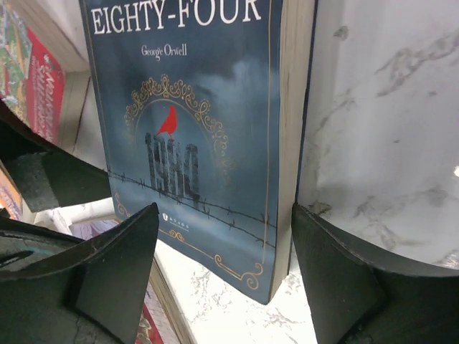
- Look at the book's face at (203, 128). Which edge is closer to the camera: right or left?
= the right edge
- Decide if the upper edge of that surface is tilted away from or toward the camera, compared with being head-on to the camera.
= toward the camera
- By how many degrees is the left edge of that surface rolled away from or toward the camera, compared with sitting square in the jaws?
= away from the camera by 38 deg
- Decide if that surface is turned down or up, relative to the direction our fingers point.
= up
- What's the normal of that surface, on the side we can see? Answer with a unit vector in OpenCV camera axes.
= (-0.61, 0.32, -0.73)
